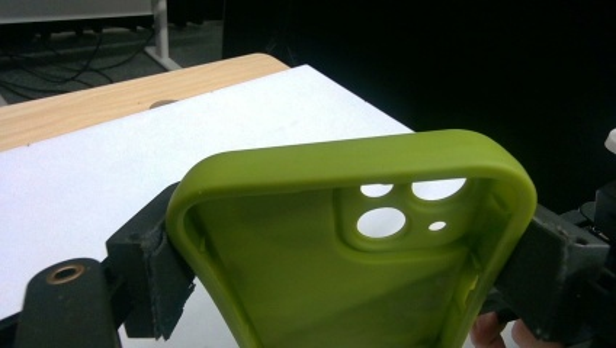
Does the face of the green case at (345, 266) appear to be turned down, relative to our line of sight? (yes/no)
yes
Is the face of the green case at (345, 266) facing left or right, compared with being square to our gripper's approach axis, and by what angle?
2 deg right
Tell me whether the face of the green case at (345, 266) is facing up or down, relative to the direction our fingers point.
down
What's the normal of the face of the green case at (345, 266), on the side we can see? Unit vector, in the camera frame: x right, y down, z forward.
x=0.04, y=0.54, z=-0.84
